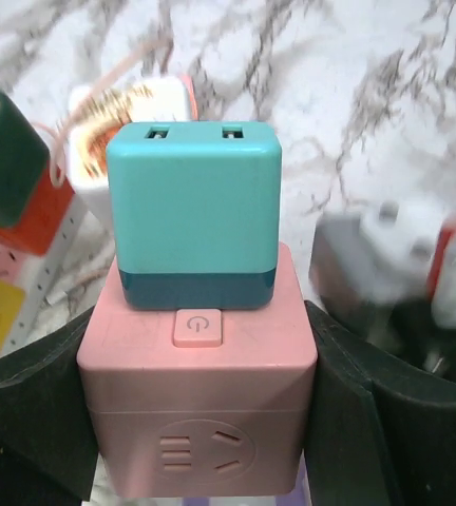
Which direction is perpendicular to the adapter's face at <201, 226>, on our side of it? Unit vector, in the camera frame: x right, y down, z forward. x=0.03, y=0.49, z=-0.87
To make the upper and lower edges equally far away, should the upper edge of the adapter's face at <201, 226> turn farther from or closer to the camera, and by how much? turn it 25° farther from the camera
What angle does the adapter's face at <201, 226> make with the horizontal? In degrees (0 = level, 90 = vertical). 45°
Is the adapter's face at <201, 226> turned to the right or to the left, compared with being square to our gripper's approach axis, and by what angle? 1° to the right
